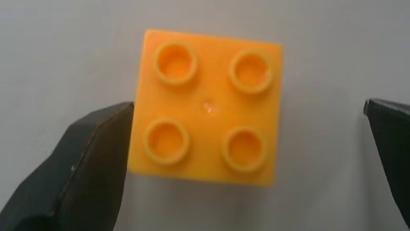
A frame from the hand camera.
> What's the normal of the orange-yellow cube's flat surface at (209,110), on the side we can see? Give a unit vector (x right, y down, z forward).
x=-0.03, y=-0.06, z=-1.00
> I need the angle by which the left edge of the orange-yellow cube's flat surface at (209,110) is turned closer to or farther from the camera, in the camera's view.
Farther by 1°.
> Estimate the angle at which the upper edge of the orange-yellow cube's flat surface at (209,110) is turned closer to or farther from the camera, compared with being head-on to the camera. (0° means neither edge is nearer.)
Farther by 4°.
